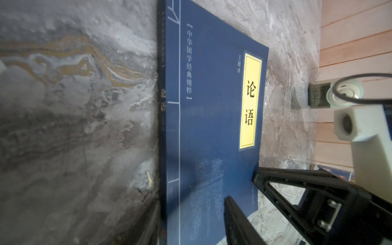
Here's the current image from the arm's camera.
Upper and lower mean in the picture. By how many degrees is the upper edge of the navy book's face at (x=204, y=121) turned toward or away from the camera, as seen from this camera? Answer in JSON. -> {"direction": "toward", "degrees": 2}
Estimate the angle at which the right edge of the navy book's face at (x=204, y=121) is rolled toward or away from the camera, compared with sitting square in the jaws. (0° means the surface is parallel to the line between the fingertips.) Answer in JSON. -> {"direction": "away", "degrees": 38}
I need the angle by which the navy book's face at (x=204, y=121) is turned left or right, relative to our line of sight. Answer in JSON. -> {"direction": "right", "degrees": 43}
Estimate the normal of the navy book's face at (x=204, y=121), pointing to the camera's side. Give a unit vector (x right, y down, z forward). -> [0.64, 0.03, -0.77]
